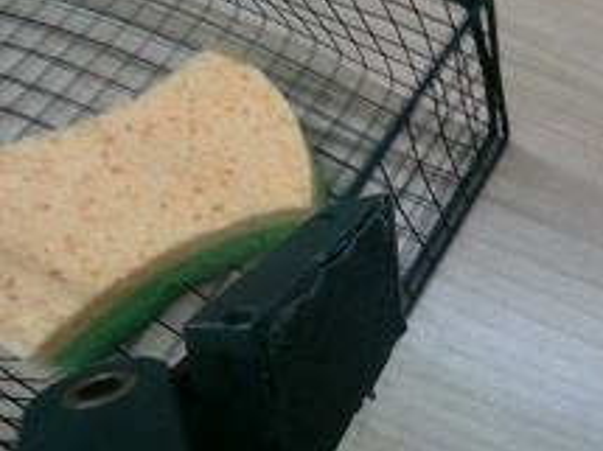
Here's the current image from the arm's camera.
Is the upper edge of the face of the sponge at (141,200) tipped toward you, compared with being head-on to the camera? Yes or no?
No.
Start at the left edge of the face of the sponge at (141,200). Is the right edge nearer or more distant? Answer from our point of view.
Nearer.
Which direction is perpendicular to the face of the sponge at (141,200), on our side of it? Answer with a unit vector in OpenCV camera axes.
(-0.34, -0.41, -0.85)
